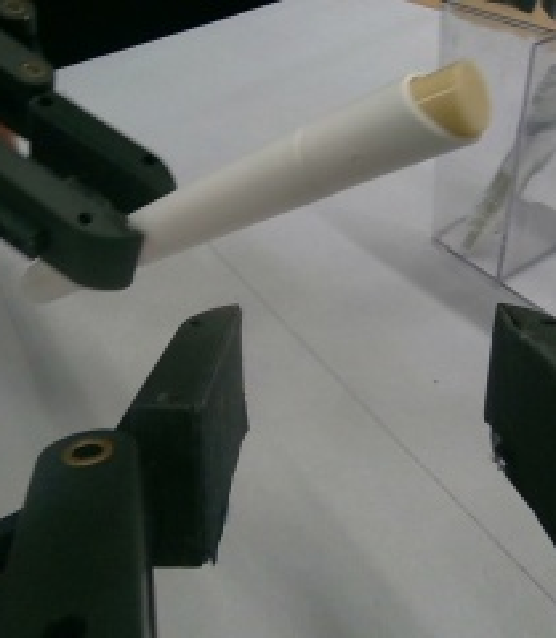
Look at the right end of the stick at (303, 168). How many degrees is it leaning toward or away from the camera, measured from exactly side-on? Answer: toward the camera by 34 deg
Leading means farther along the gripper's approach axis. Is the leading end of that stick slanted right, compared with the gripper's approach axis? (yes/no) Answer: no
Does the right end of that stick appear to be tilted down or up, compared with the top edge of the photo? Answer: up
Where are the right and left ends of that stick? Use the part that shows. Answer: (487, 91) and (129, 243)
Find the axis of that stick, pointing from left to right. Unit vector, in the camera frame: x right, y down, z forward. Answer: x=0.77, y=-0.20, z=-0.61
